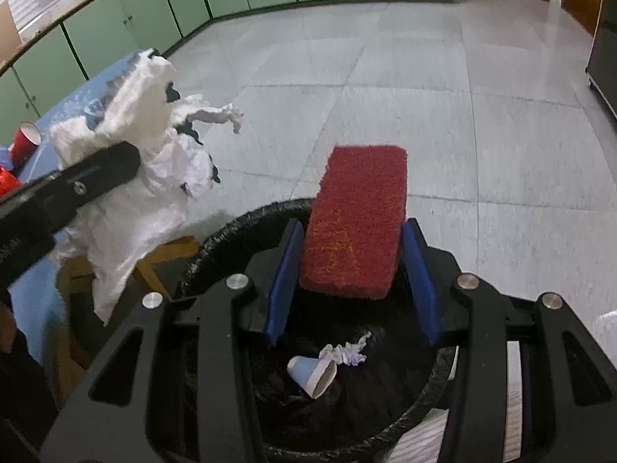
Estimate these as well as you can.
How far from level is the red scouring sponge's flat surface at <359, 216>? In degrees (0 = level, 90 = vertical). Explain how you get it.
Normal (right, down, forward): x=-0.25, y=-0.54, z=-0.80
Up: x=-0.25, y=-0.49, z=-0.83
Result: 4°.
